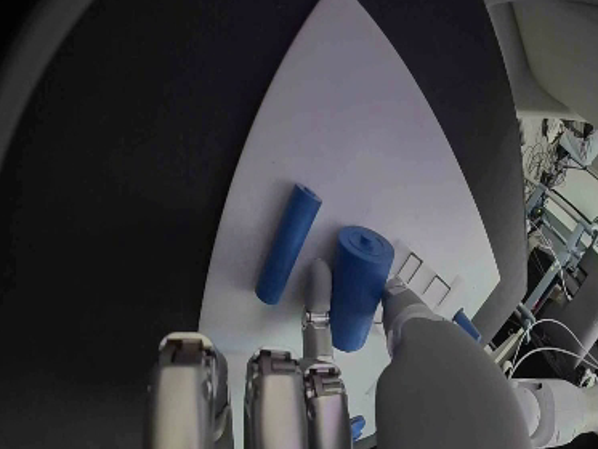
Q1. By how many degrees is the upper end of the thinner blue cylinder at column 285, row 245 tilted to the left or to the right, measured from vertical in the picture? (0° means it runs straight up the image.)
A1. 21° right

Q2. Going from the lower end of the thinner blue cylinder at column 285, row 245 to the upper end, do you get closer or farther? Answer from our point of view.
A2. Closer

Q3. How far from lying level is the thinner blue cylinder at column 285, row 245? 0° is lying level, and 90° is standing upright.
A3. 2°

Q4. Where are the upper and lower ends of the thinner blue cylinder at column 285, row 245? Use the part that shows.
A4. column 308, row 189 and column 265, row 303

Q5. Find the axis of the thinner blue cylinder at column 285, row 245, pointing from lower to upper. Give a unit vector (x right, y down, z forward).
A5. [0.43, -0.86, -0.26]

